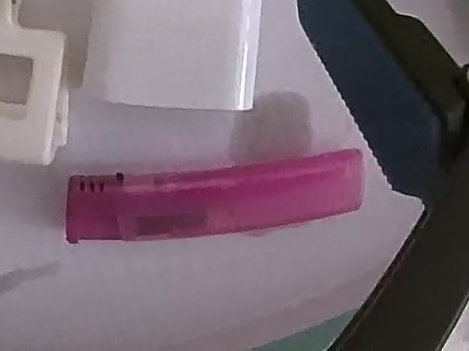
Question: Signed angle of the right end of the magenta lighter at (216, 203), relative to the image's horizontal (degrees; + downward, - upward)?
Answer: -6

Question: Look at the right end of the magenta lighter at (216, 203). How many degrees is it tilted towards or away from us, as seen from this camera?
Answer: 7 degrees away

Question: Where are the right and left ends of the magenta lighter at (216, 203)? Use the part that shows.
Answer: (365, 179) and (65, 209)

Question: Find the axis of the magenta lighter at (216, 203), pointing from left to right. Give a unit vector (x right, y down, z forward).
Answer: x=0.99, y=-0.07, z=0.15

